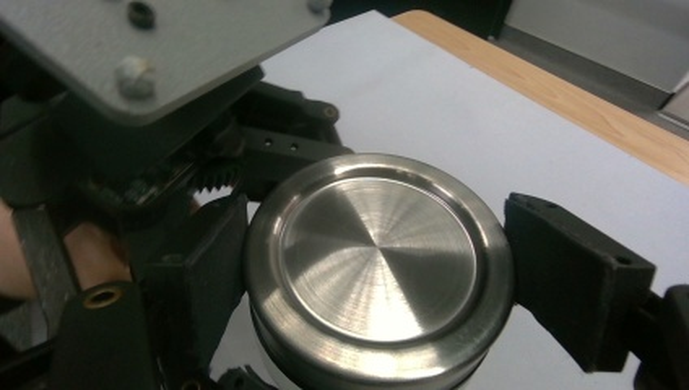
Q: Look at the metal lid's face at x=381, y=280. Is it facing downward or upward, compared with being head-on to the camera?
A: up
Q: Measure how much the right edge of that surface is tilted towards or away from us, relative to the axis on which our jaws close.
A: away by 3°
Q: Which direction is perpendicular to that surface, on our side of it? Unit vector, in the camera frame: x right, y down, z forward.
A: [0.06, -0.60, -0.80]
